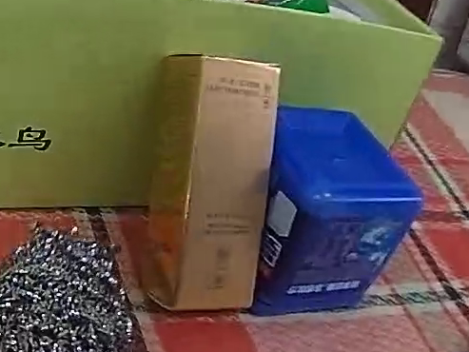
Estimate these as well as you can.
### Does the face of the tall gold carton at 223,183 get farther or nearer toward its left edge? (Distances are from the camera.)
nearer

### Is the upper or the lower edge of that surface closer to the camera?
upper

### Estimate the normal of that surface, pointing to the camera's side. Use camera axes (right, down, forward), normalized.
(0.51, 0.14, -0.85)

